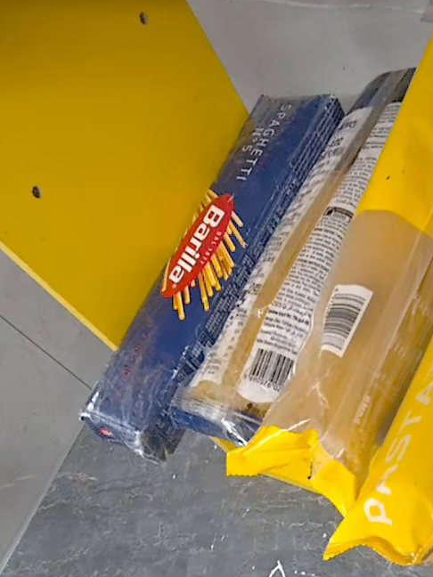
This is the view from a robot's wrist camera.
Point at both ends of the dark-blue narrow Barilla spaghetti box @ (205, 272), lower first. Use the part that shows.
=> (111, 441) and (312, 77)
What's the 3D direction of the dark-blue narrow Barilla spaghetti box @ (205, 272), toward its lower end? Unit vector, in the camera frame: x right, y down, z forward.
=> x=-0.48, y=0.77, z=-0.42
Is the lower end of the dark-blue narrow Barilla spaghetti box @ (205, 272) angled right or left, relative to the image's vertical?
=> left
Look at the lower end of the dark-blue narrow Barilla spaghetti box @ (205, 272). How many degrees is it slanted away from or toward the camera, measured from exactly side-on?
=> toward by 28 degrees
